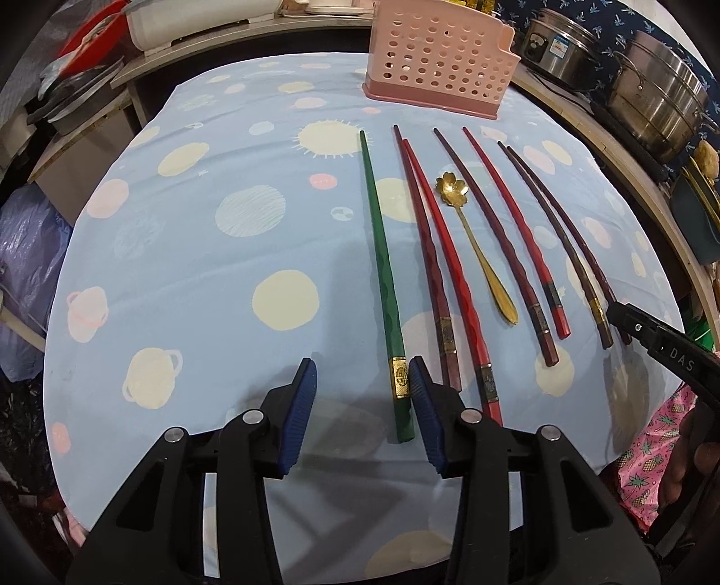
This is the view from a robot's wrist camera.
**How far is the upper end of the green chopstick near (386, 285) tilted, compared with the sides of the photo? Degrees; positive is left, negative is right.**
8

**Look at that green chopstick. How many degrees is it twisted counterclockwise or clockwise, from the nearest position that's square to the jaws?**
6° counterclockwise

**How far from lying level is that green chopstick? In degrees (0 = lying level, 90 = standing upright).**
1°

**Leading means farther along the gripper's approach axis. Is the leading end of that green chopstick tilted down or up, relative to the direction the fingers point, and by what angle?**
47° up

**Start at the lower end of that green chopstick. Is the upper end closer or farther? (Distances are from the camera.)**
farther

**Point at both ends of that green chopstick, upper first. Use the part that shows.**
(361, 131) and (406, 441)

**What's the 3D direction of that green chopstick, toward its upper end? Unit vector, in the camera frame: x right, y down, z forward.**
x=-0.08, y=-0.88, z=0.47

